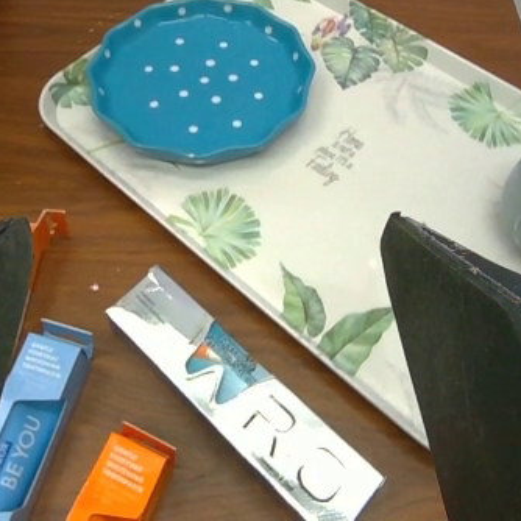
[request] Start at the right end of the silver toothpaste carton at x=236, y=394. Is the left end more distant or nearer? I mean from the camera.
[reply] More distant
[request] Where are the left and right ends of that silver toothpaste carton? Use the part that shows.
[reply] x=129, y=286 and x=359, y=515
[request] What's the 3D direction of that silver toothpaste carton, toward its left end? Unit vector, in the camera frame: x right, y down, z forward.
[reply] x=-0.74, y=-0.62, z=0.27
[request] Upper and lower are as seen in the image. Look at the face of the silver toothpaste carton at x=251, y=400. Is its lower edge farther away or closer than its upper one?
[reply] Closer
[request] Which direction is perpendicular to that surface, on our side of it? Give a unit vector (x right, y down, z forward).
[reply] x=0.06, y=-0.45, z=-0.89
